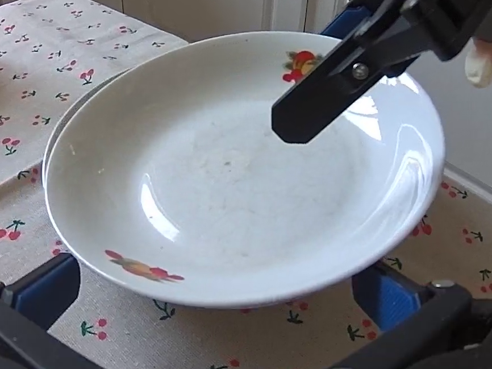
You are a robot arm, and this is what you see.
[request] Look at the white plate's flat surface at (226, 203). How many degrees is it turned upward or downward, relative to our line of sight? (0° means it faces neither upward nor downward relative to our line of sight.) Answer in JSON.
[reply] {"direction": "up", "degrees": 41}
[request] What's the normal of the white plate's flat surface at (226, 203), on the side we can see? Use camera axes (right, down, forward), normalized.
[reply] (0.01, -0.69, -0.72)
